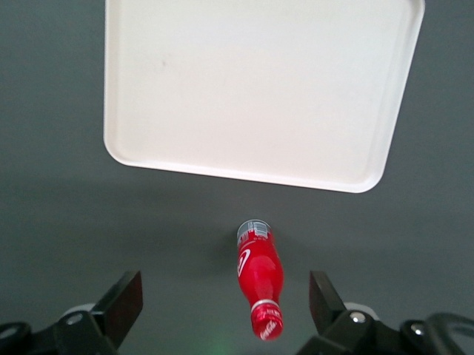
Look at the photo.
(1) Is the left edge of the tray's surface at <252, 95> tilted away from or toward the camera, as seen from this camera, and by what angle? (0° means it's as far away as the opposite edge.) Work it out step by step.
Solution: Normal (right, down, forward): x=0.02, y=0.26, z=-0.97
Result: toward by 4°
